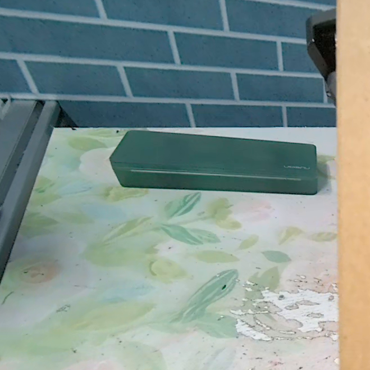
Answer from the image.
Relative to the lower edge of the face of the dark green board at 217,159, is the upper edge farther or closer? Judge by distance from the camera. farther
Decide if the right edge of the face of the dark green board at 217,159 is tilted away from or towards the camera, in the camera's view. towards
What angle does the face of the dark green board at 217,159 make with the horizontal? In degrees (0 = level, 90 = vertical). 4°
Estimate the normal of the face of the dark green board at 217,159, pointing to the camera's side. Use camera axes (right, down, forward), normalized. [-0.17, -0.80, -0.57]
